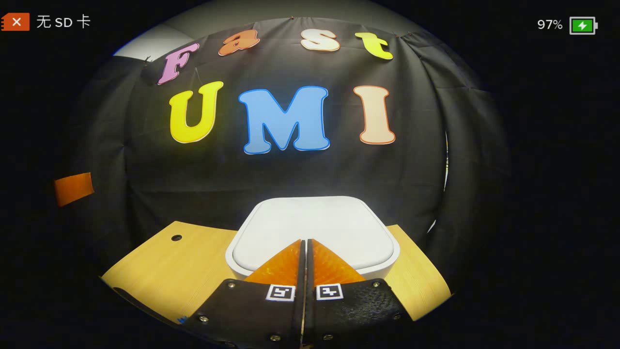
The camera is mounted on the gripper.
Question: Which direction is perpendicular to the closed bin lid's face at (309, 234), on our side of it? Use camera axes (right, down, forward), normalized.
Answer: (-0.02, -0.97, -0.25)

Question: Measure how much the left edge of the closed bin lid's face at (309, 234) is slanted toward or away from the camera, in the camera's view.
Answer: 1 degree away from the camera.

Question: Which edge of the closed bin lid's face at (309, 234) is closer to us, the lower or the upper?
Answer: The lower edge.

